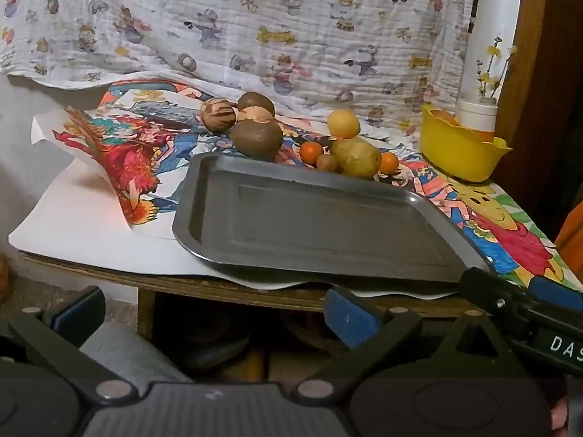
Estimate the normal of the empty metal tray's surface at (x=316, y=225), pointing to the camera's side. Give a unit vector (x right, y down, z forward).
(0.26, -0.84, -0.48)
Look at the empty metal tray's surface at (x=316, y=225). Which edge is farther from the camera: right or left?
Right.
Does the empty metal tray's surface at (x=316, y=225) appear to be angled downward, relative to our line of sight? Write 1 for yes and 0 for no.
0
